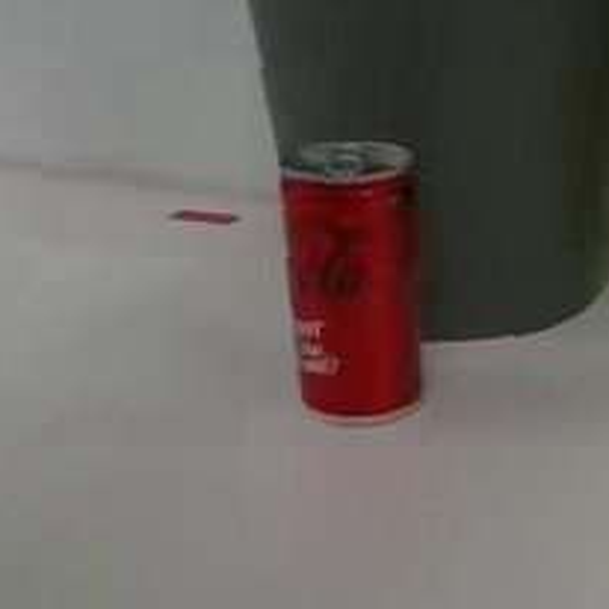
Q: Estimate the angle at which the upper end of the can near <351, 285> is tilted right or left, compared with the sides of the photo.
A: left by 6 deg
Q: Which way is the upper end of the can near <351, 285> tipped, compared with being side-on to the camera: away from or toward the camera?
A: toward the camera
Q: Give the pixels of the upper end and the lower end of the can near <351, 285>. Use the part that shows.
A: <337, 144> and <365, 422>
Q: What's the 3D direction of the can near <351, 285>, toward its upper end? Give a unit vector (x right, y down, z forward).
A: (-0.10, -0.93, -0.36)
